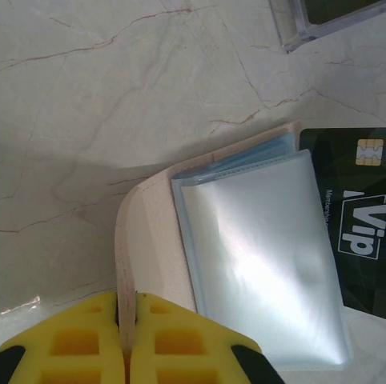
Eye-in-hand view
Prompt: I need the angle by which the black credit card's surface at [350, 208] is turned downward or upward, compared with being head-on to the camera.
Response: Downward by 16 degrees

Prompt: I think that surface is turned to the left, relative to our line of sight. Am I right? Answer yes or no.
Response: Yes

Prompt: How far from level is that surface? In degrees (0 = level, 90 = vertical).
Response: 71 degrees

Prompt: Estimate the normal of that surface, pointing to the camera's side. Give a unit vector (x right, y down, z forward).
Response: x=-0.54, y=0.24, z=-0.81

